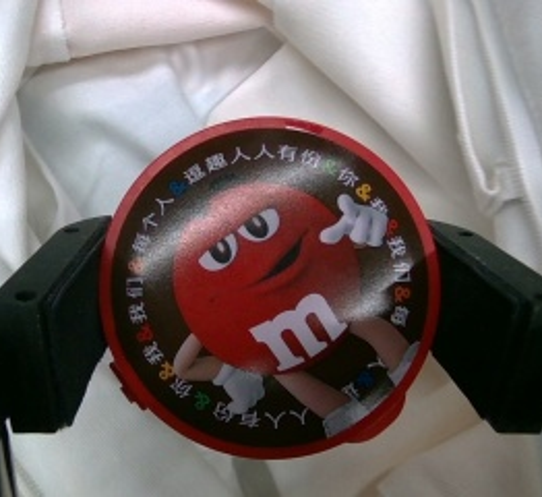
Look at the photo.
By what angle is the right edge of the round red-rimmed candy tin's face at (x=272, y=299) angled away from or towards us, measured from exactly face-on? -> away by 4 deg
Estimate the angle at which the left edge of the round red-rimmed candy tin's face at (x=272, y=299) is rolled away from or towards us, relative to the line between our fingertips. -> 0 deg
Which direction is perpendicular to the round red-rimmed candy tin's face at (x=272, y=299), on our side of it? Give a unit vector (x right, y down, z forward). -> [0.07, -0.07, -0.99]
